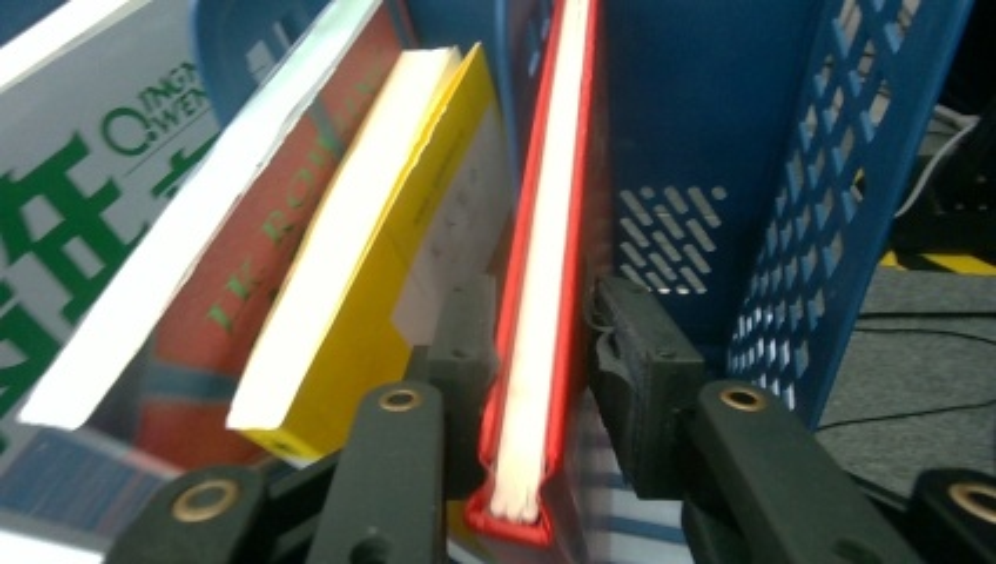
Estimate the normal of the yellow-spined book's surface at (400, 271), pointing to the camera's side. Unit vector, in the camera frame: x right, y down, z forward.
[0.93, 0.06, -0.37]
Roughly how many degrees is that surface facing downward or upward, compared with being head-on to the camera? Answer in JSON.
{"direction": "down", "degrees": 6}
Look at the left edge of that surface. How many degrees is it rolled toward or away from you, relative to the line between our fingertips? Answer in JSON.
{"direction": "toward", "degrees": 68}
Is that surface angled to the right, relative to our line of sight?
Yes
